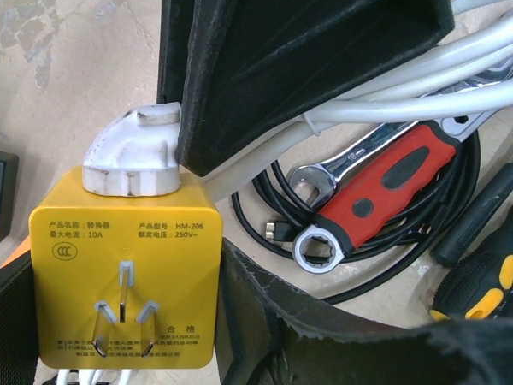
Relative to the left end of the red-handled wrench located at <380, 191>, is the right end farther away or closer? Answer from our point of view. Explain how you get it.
Ends: right <479, 100>; left <300, 265>
Axis, left to right (right, down, forward): [0.72, -0.67, 0.18]
Result: Farther away
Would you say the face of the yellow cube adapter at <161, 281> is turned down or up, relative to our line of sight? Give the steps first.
Normal (right, down, forward): [0.30, 0.30, -0.91]
Result: Down
